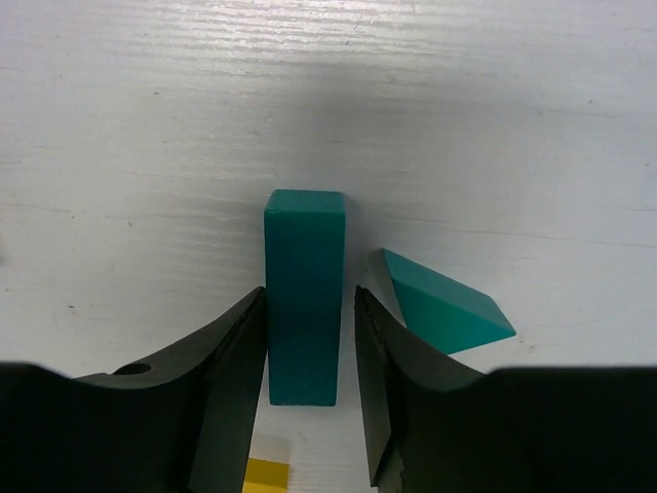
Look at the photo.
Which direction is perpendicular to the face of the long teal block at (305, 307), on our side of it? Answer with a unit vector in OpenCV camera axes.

(0.02, 0.37, -0.93)

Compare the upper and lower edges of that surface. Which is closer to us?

the upper edge

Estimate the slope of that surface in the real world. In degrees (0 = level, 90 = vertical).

1°

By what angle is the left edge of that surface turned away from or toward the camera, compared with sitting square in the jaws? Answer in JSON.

{"direction": "toward", "degrees": 2}

